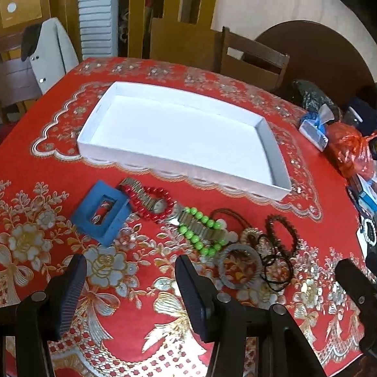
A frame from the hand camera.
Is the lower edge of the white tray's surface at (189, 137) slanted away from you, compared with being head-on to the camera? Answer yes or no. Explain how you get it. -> Normal (right, down, forward): (0.27, -0.57, -0.77)
Result: No.
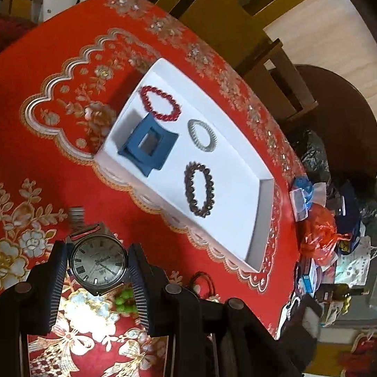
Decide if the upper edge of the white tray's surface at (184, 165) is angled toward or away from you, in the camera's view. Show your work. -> Normal (right, down, forward): (0.69, -0.20, -0.69)
Result: Away.
